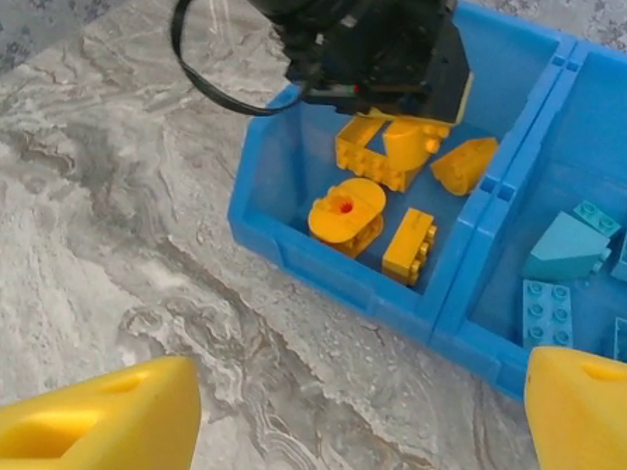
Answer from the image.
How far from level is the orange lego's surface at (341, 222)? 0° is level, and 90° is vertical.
1 degree

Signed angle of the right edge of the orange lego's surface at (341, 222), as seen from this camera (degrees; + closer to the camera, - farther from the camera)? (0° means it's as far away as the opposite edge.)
1

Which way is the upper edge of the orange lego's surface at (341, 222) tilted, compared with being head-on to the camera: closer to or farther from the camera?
farther

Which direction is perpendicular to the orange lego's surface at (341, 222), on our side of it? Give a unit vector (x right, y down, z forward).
x=-0.06, y=-0.55, z=-0.83

